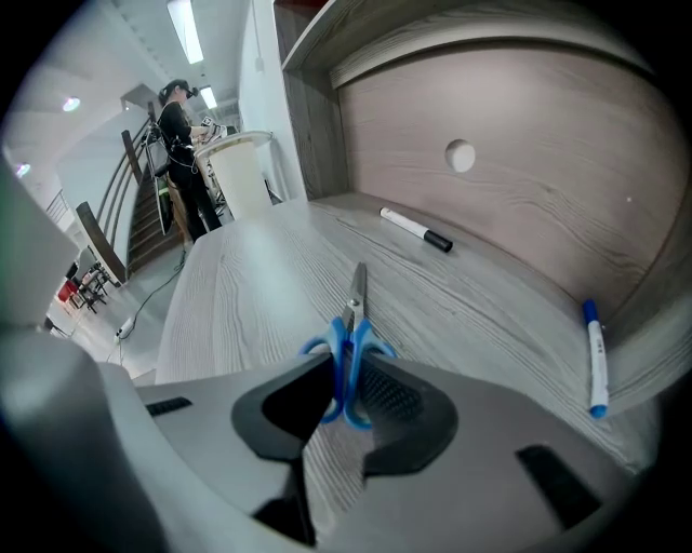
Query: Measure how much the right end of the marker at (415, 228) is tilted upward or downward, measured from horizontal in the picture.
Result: 29 degrees down
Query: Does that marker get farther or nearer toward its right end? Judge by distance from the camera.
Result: nearer
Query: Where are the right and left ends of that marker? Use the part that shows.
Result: (450, 248) and (380, 210)
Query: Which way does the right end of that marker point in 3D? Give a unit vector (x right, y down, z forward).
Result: [0.43, 0.58, -0.70]
